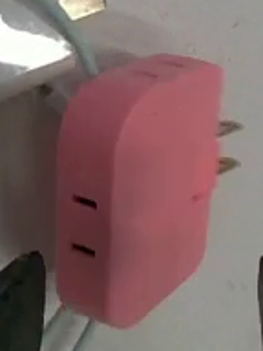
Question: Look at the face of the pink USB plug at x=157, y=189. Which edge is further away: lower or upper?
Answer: Lower

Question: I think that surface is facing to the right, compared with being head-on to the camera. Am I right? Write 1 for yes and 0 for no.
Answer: 1

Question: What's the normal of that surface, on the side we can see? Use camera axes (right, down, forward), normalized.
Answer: (0.79, 0.26, -0.56)

